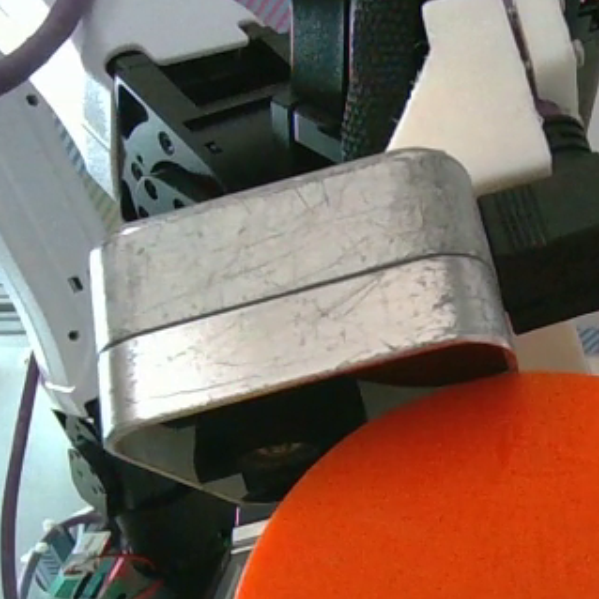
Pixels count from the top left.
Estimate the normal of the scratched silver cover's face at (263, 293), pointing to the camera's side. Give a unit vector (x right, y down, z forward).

x=-0.37, y=-0.42, z=-0.83

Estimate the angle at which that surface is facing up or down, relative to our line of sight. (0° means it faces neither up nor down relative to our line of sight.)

Up by 28°

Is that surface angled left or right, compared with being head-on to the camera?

Left

